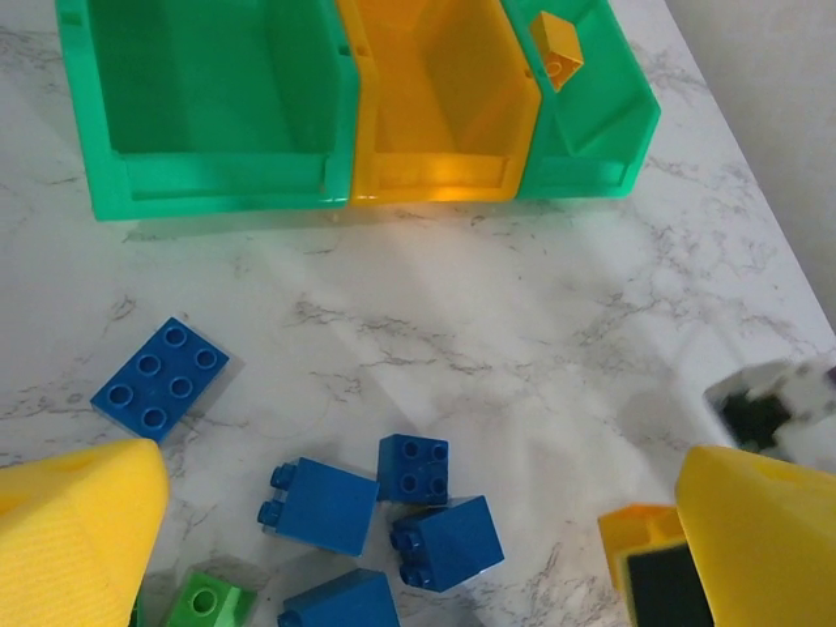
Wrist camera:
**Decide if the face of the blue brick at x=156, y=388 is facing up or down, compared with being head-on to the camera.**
Up.

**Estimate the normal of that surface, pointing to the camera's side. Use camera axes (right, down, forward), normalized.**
[0.48, -0.32, -0.81]

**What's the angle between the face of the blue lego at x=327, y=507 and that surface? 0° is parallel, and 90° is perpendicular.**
3°.

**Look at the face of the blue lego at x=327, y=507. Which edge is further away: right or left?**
Right.

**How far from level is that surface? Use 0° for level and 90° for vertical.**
1°.

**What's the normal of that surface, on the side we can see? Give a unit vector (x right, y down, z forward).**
[0.44, -0.35, -0.83]

